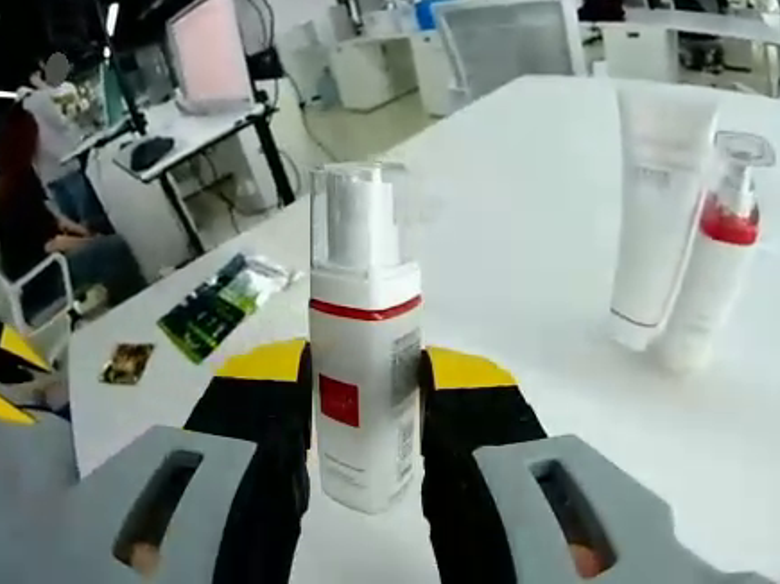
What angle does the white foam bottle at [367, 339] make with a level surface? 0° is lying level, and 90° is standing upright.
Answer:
61 deg
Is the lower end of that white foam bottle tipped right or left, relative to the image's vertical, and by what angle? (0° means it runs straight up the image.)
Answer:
3 deg right
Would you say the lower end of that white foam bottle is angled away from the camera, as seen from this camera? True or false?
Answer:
True
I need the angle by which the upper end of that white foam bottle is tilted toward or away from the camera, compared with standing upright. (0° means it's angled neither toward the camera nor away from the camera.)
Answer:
24 deg away
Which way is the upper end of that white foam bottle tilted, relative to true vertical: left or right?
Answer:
Right
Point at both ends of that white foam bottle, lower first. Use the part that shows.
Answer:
[378, 513] and [357, 162]
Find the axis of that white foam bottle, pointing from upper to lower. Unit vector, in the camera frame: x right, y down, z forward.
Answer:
x=0.05, y=0.97, z=0.25
